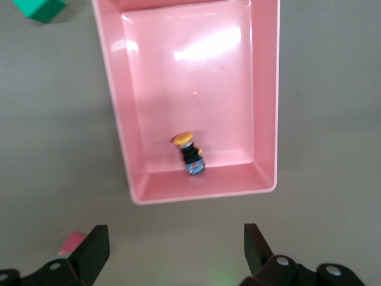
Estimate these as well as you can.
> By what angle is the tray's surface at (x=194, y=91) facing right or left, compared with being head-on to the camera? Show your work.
Normal (right, down, forward): [0.01, 0.33, -0.94]
Result: Right by 1 degree.
